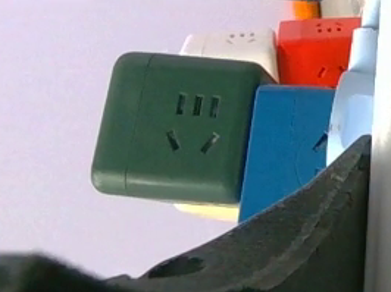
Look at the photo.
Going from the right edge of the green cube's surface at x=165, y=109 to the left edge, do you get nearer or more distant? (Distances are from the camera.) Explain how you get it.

Normal (right, down, forward): (-0.32, -0.01, -0.95)
Result: More distant

